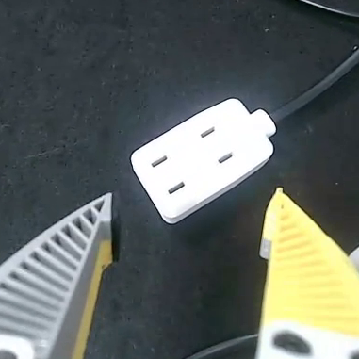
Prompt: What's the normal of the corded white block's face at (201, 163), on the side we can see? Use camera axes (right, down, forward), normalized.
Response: (0.01, -0.19, -0.98)

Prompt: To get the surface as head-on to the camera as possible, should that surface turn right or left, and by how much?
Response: Turn it left by 3°

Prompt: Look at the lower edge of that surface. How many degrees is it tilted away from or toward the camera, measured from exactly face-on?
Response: Toward by 13°

